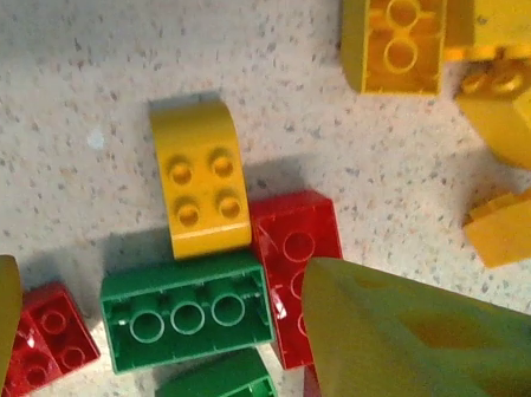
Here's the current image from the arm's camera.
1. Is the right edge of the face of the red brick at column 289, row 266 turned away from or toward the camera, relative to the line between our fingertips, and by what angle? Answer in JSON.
{"direction": "toward", "degrees": 1}
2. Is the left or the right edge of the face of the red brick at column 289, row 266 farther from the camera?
Right.
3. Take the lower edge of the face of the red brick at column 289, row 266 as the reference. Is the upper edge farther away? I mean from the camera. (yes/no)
No.
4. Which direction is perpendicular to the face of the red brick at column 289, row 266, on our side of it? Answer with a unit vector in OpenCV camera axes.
x=0.19, y=0.23, z=-0.95
